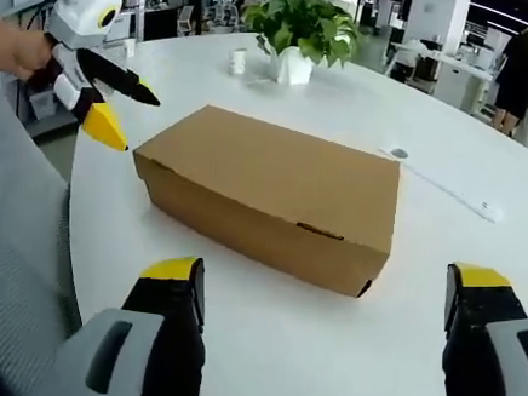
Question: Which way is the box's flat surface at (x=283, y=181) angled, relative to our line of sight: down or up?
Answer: up

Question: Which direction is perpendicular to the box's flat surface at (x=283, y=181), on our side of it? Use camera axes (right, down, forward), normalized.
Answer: [0.03, -0.73, -0.68]

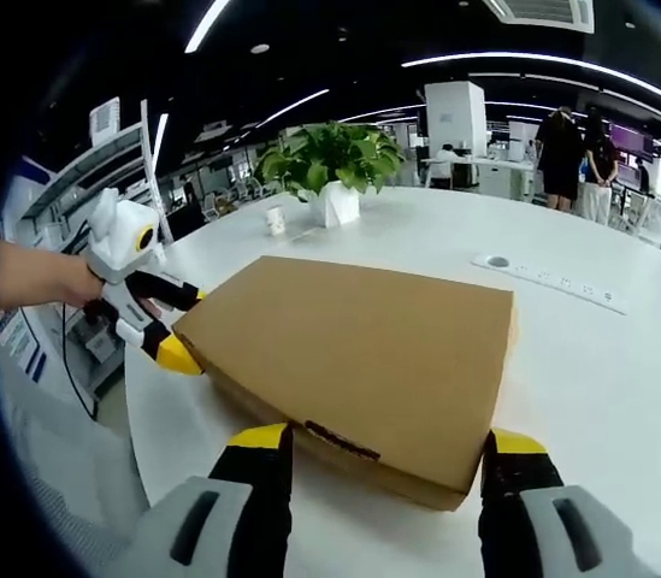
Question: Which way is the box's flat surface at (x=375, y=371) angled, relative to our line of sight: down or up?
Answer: up

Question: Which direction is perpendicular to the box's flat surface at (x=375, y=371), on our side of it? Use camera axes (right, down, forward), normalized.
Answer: [-0.23, -0.84, -0.48]

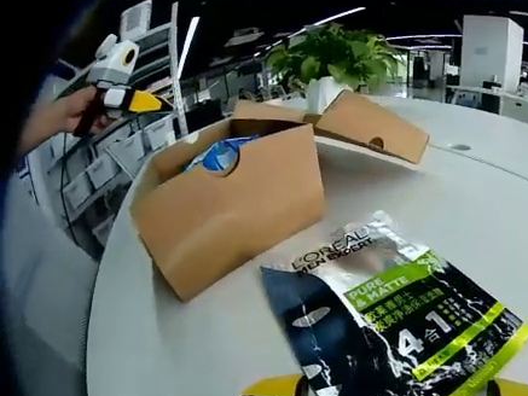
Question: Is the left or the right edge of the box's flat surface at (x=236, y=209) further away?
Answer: right

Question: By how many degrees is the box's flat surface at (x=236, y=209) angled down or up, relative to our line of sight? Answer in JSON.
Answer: {"direction": "down", "degrees": 18}

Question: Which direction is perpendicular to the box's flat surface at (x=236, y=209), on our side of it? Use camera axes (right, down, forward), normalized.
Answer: [0.36, 0.27, -0.89]

